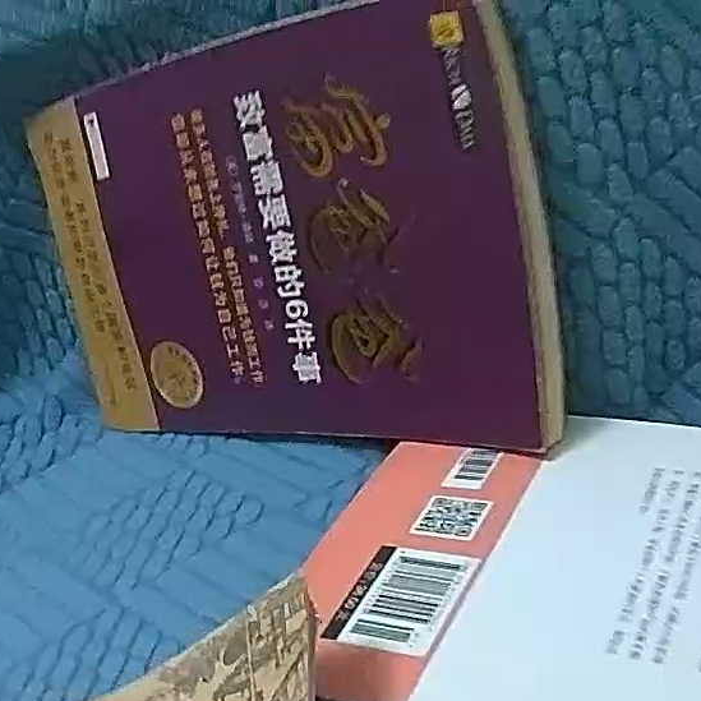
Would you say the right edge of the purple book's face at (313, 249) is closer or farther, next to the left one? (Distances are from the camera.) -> Closer.
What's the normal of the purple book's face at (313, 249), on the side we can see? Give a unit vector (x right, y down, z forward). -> [-0.55, 0.24, -0.80]
